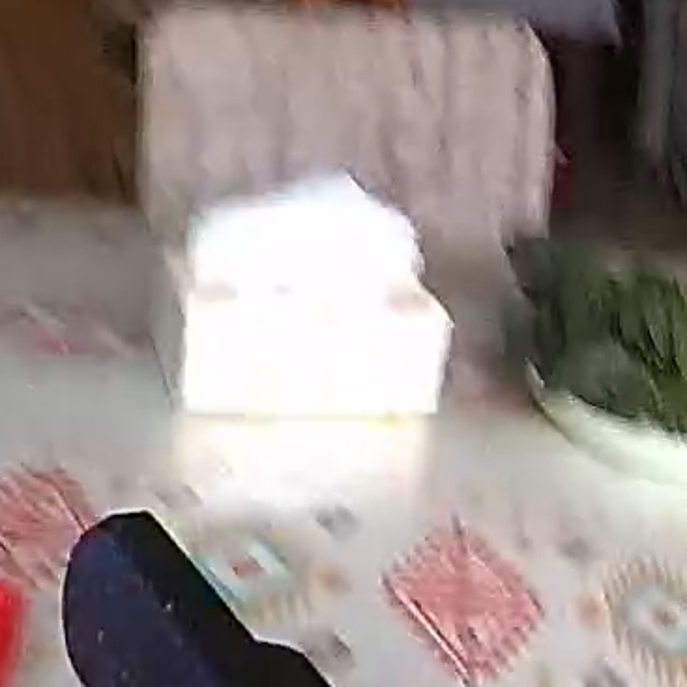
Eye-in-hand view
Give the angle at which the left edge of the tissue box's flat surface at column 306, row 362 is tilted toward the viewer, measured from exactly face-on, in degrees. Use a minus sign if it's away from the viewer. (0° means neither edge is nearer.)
18
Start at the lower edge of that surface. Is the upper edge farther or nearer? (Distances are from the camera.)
Nearer.
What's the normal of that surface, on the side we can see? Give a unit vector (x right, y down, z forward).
x=0.31, y=0.38, z=-0.87
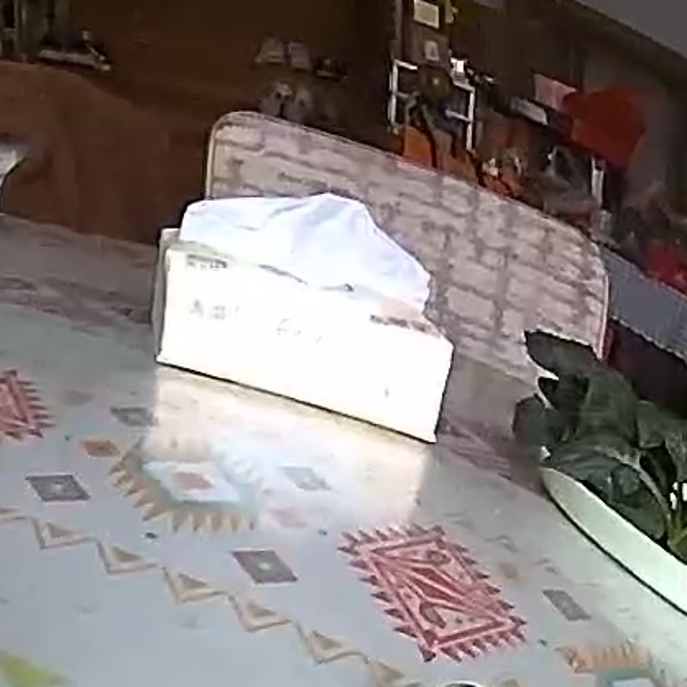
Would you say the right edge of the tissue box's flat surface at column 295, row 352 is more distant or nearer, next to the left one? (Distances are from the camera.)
More distant.
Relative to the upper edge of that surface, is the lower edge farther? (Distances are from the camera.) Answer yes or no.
Yes.
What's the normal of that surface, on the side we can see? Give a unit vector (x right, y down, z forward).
x=0.18, y=0.24, z=-0.95
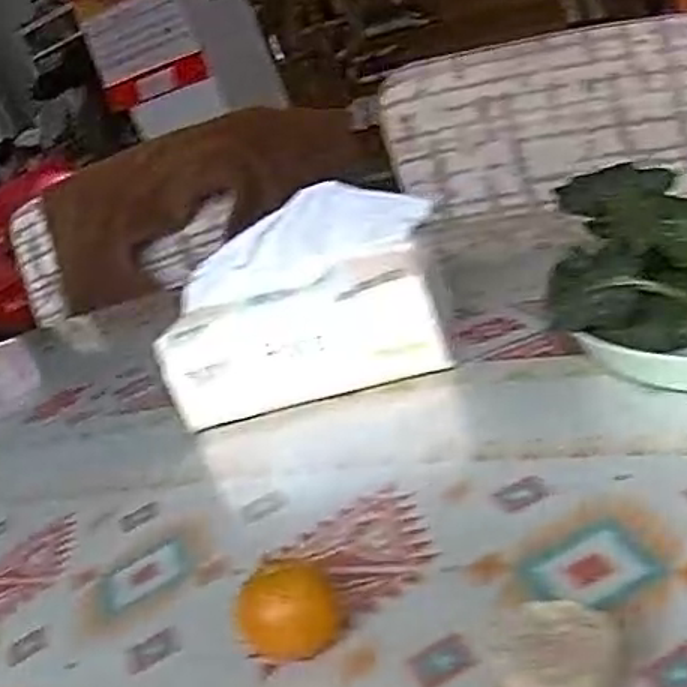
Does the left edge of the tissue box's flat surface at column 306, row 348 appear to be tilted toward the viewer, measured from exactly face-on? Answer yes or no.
No.
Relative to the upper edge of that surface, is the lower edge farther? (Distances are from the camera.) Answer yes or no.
Yes.
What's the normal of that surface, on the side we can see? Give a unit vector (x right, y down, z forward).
x=-0.14, y=0.34, z=-0.93
